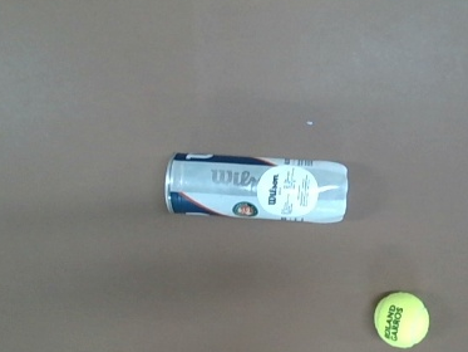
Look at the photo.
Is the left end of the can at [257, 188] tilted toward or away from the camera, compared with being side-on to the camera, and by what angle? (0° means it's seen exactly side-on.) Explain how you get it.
Ends: left [165, 183]; right [347, 193]
Axis, right to left (right, down, forward): [-0.99, -0.05, 0.13]
Result: away by 5°
